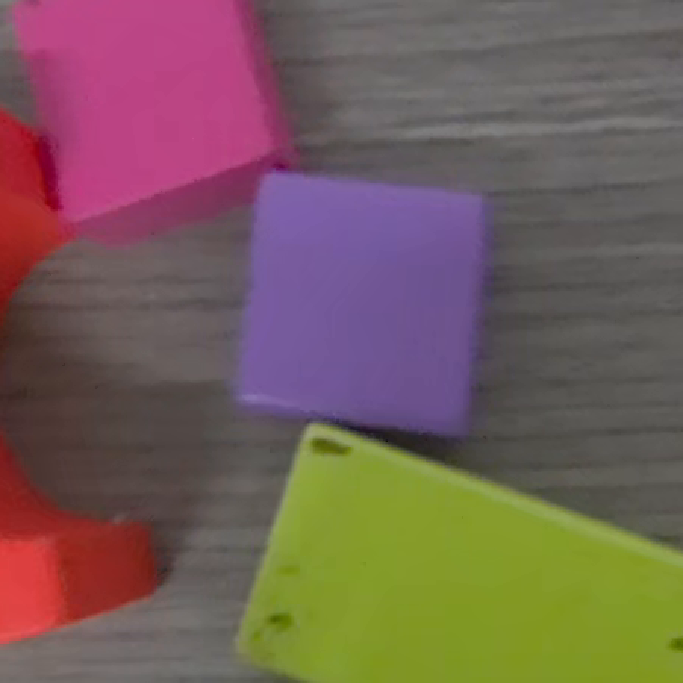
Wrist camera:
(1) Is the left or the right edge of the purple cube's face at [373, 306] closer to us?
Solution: Right.
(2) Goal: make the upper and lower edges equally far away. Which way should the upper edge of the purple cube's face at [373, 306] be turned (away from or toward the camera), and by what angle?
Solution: Turn it toward the camera by 7 degrees.
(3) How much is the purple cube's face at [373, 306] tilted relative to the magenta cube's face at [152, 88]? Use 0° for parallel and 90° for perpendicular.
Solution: 1 degree.
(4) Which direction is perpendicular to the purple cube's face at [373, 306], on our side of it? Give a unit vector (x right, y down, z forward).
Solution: [-0.22, -0.10, -0.97]
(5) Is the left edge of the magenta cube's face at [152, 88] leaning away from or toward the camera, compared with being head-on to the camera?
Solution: Away.
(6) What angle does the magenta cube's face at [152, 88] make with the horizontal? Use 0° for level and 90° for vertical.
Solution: 1 degree.
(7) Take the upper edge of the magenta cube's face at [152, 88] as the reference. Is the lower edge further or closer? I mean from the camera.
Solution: Closer.
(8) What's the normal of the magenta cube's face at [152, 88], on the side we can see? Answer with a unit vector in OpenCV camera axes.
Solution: [-0.22, -0.11, -0.97]
